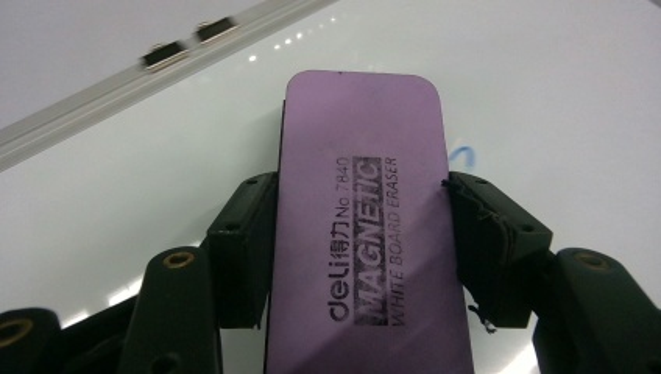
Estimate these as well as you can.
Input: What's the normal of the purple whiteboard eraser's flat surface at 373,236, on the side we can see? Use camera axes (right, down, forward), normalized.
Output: (0.06, -0.37, -0.93)
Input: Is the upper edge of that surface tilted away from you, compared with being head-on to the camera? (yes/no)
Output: Yes
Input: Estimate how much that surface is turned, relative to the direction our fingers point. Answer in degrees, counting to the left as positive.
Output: -4
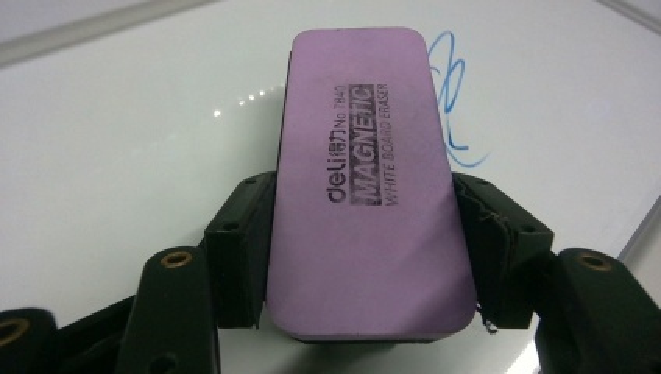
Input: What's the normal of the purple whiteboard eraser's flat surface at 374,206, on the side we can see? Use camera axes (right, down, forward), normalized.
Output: (0.00, -0.45, -0.89)
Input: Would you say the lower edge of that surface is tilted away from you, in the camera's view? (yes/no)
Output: No
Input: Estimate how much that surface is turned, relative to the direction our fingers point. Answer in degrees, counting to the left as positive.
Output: 0
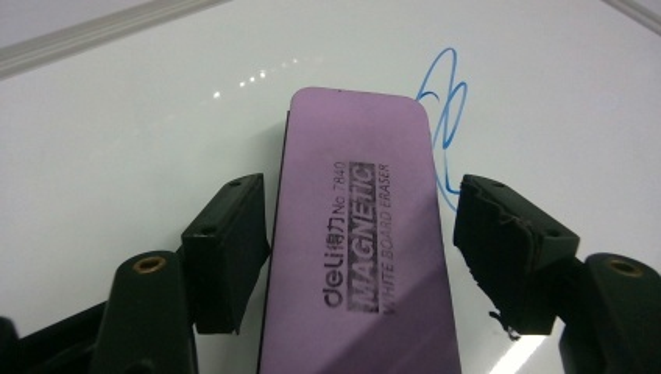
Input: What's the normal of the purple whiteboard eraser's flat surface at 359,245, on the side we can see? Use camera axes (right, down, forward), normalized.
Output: (0.10, -0.48, -0.87)
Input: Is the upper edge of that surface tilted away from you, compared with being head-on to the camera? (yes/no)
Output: Yes
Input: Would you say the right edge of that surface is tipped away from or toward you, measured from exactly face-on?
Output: Away
